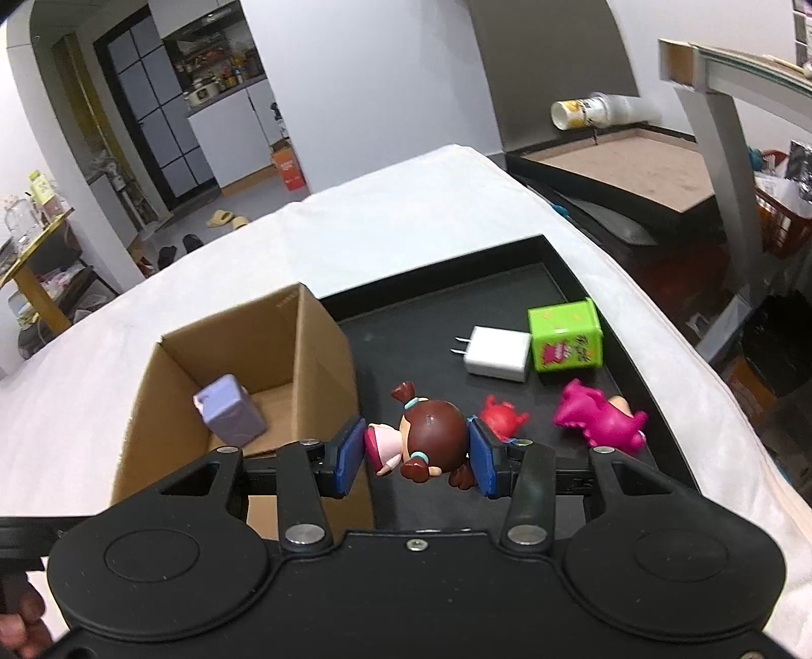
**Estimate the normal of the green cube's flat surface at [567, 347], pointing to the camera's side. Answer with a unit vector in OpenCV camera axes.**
[-0.30, 0.34, -0.89]

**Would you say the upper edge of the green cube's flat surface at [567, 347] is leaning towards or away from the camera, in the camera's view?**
towards the camera

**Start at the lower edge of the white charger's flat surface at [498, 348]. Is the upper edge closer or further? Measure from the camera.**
further

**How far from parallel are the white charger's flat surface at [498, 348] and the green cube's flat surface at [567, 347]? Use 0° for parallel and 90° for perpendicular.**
59°

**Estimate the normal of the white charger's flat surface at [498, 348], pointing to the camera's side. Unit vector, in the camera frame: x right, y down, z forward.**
[-0.29, -0.64, -0.72]

